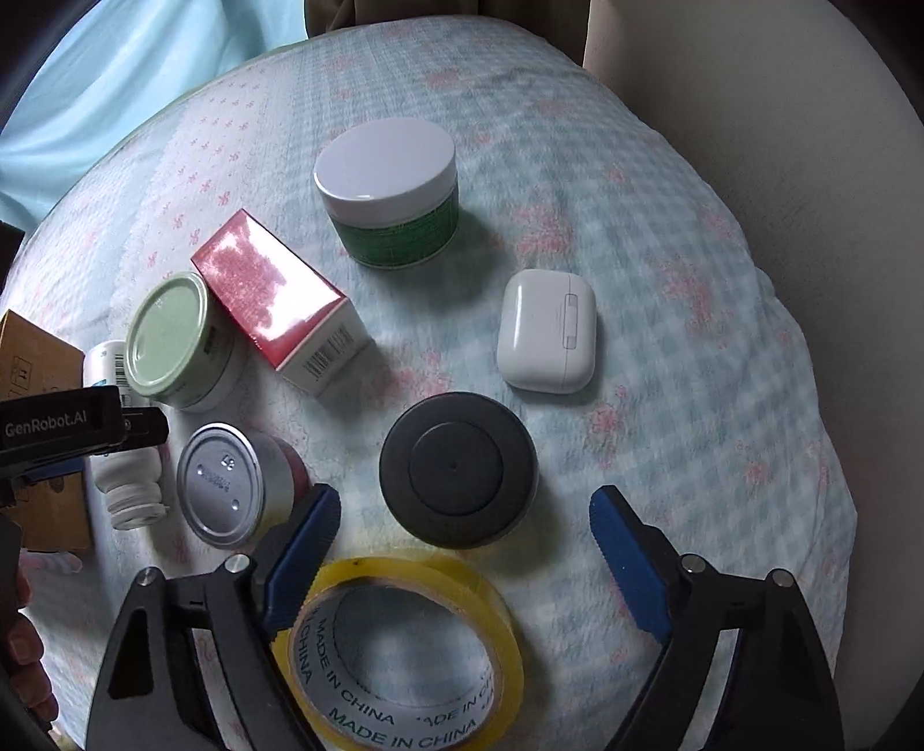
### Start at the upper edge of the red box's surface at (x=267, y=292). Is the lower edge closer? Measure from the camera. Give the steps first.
Normal (right, down, forward): [-0.01, -0.29, -0.96]
Result: yes

